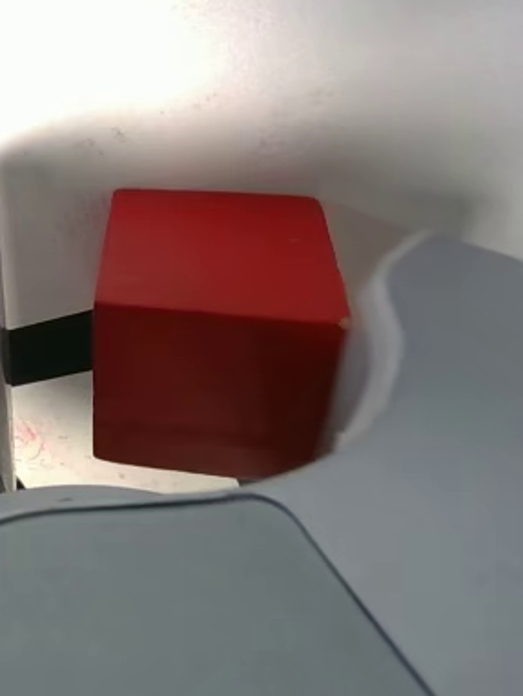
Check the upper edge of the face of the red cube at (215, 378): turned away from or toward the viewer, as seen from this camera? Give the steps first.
Normal (right, down, forward): (0.01, 0.59, -0.81)
Result: toward the viewer
